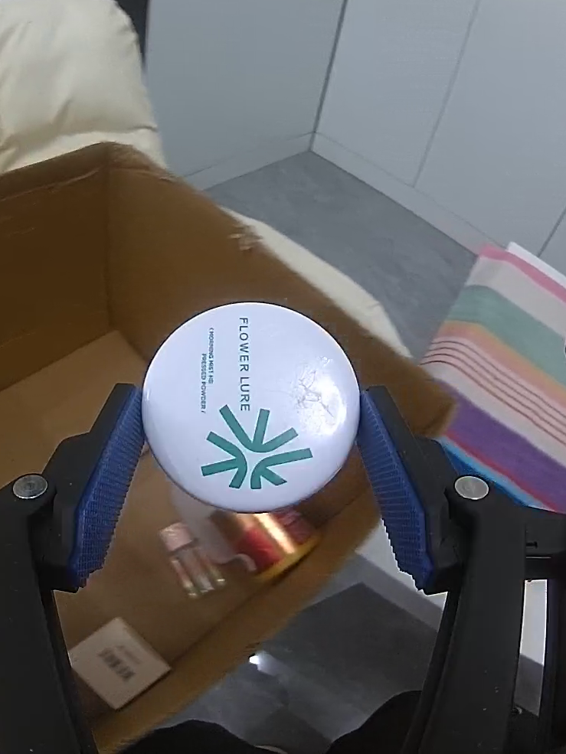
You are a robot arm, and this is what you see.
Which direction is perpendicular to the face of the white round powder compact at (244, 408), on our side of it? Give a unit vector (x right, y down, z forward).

(0.07, -0.28, -0.96)

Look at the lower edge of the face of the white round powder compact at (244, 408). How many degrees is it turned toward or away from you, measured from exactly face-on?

12° toward

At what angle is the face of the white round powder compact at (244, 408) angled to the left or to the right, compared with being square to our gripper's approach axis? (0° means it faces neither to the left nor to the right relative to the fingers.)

1° left

